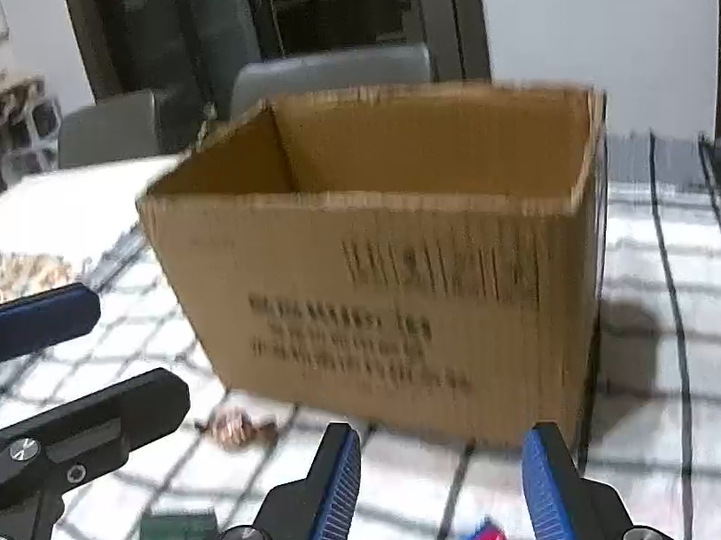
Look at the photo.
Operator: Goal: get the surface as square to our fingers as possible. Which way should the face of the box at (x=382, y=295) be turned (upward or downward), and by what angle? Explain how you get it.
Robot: Normal (right, down, forward): x=-0.42, y=0.59, z=-0.68
Fingers: x=0.14, y=-0.22, z=0.97
Result: turn it up by 26°
